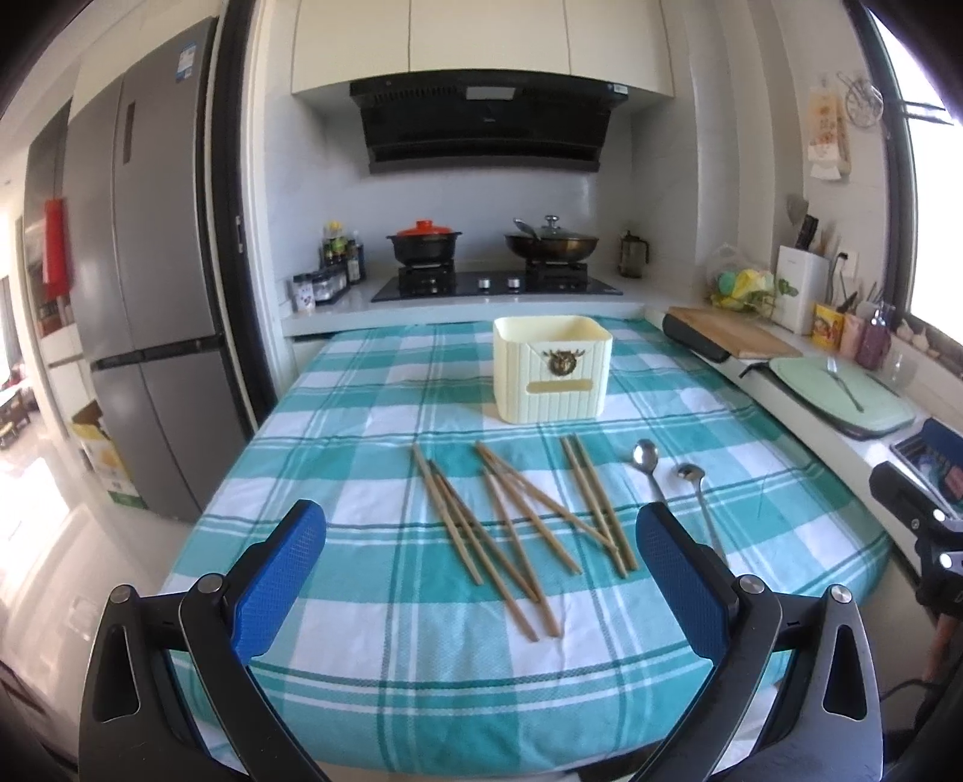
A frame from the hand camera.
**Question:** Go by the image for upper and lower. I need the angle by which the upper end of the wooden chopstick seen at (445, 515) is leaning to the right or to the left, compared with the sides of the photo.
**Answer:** to the left by 25°

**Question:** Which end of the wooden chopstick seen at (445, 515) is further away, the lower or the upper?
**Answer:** the upper end

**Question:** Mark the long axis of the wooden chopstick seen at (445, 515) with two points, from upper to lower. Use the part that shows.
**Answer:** (412, 443) and (479, 585)

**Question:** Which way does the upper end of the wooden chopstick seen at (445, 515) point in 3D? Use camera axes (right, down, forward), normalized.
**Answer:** x=-0.38, y=-0.42, z=0.82

